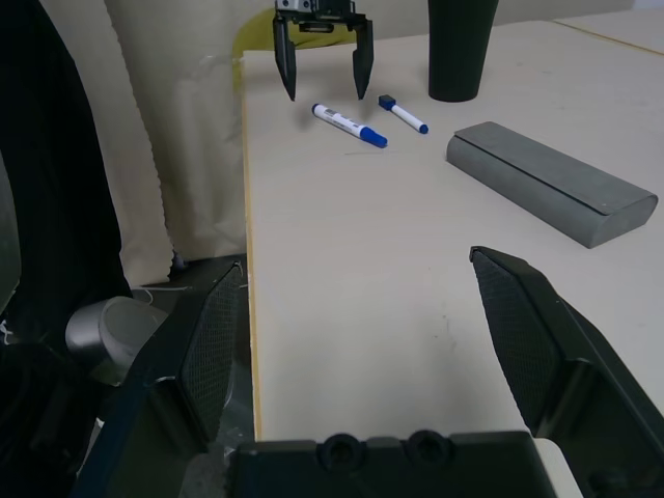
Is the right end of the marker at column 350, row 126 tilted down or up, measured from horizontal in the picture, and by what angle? Down by 27°.
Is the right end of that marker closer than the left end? Yes.
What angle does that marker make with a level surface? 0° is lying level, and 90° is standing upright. 0°.
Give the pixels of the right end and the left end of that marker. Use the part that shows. column 386, row 145 and column 312, row 107
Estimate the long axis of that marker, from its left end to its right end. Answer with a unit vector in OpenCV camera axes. x=0.56, y=0.51, z=-0.65
